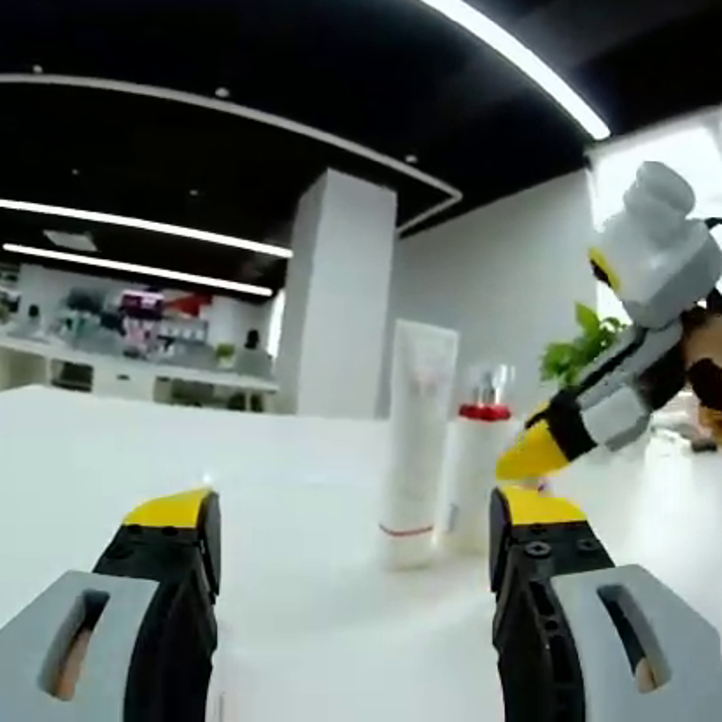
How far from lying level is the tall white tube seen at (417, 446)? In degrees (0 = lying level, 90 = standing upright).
87°

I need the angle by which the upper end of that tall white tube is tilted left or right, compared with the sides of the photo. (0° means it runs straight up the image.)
right by 4°

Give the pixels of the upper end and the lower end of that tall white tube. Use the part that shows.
(423, 321) and (404, 569)

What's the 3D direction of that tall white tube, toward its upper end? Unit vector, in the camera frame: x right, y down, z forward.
[0.06, -1.00, 0.06]

